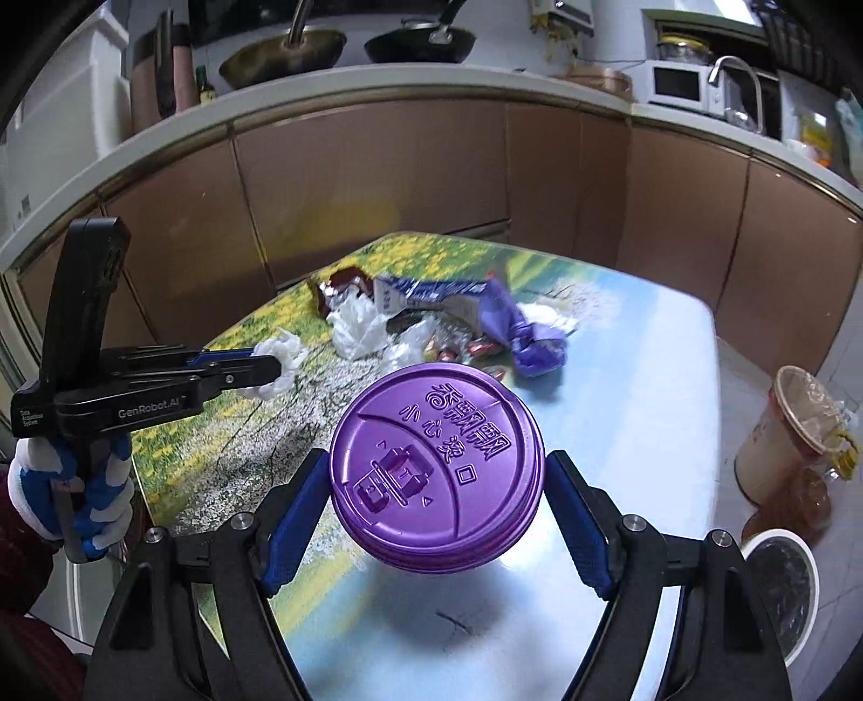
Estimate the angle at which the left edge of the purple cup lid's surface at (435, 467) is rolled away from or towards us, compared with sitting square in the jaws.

11° away from us.

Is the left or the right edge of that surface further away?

The left edge.

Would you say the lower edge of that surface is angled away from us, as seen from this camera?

No.

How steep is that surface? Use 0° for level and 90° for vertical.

15°.

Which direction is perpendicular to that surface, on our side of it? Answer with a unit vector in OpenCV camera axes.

x=-0.19, y=-0.59, z=-0.78

